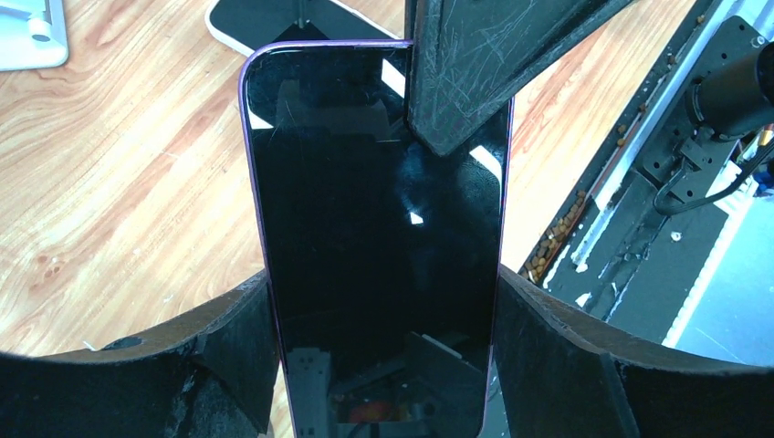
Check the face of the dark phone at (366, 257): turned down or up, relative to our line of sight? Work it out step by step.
Normal (right, down, forward): (0.05, 0.32, -0.94)
Result: down
